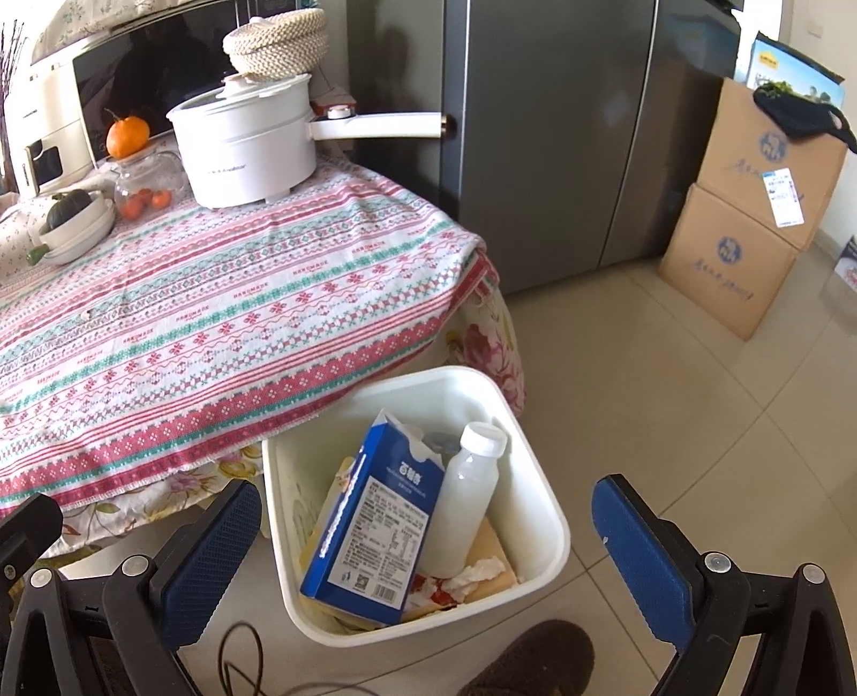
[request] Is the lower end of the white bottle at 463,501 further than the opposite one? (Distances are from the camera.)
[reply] Yes.
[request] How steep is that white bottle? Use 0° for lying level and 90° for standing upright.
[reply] 51 degrees.
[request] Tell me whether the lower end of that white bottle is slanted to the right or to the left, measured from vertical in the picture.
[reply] Left.
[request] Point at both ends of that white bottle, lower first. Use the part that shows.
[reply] 432,577 and 491,423
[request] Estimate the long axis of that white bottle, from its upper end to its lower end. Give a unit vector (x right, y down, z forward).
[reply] [-0.27, 0.95, 0.16]
